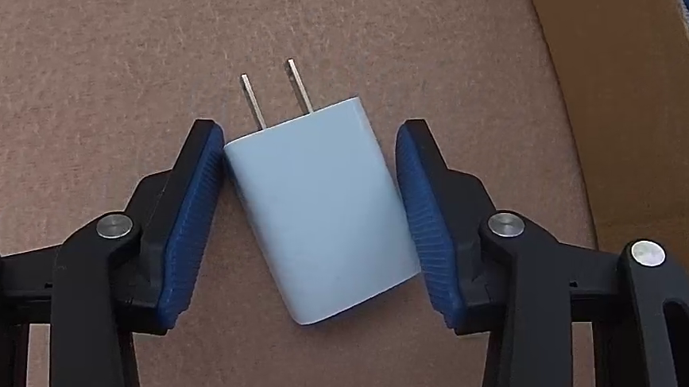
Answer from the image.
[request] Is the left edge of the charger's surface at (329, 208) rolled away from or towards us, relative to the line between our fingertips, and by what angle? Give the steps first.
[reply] Normal (right, down, forward): x=0.15, y=-0.04, z=-0.99
Line between the fingertips: x=1.00, y=-0.01, z=0.08
Result: towards us by 4 deg
